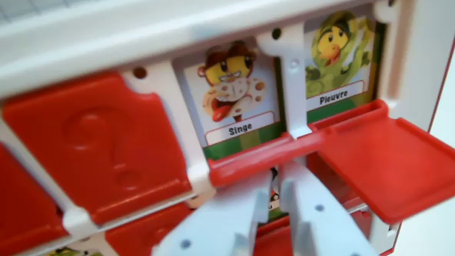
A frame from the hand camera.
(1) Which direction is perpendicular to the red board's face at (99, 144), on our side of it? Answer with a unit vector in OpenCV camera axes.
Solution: (0.29, 0.48, -0.83)
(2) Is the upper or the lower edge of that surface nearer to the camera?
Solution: Upper.
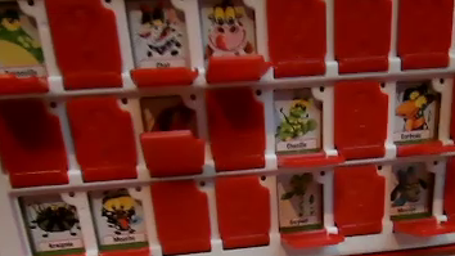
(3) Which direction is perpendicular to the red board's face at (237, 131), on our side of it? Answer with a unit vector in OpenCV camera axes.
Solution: (0.11, -0.04, -0.99)
